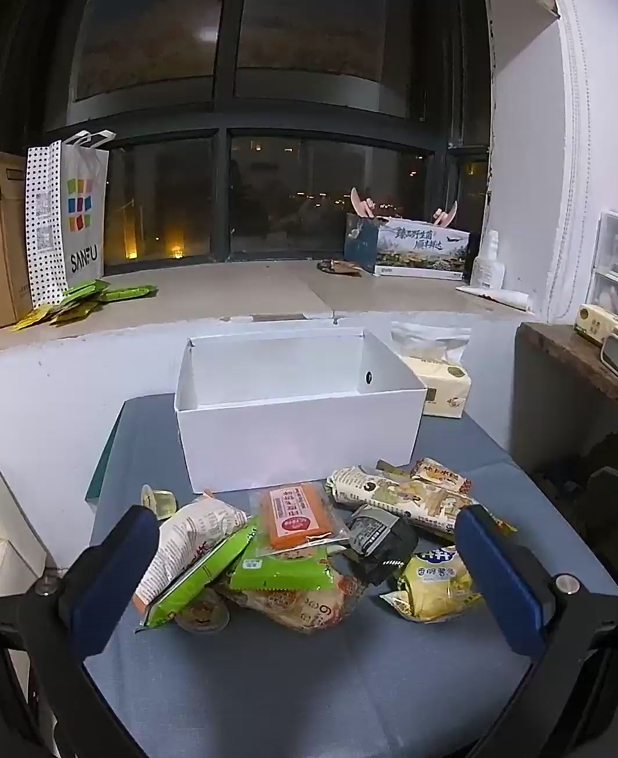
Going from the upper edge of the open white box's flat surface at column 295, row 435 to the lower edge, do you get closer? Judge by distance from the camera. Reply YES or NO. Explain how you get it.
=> Normal (right, down, forward): [0.24, 0.48, -0.84]
Result: NO
